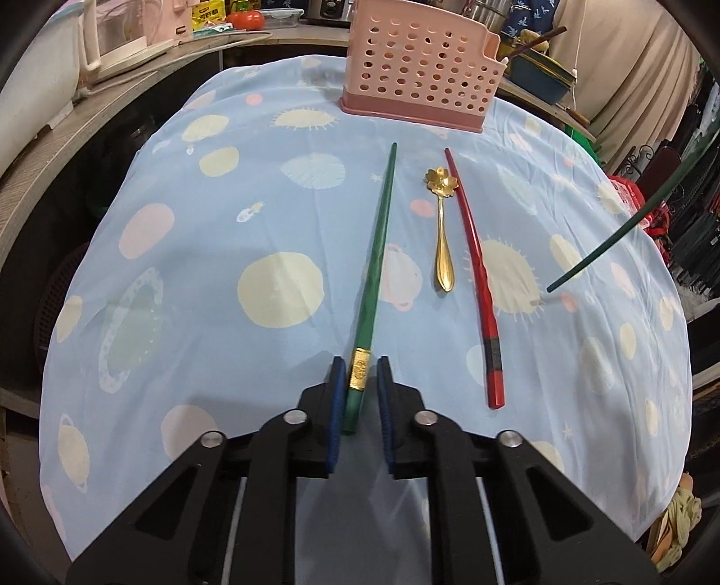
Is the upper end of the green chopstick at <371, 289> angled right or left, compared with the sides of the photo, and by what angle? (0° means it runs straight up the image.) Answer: Right by 9 degrees
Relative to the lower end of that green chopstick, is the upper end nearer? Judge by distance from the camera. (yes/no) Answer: No
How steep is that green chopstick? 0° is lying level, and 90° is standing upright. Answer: 0 degrees
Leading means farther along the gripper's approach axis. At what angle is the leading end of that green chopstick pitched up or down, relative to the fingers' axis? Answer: Up by 43 degrees
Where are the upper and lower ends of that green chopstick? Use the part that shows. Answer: <393, 143> and <347, 435>
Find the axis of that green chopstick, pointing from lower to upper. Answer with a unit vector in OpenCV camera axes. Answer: [0.15, -0.84, 0.52]
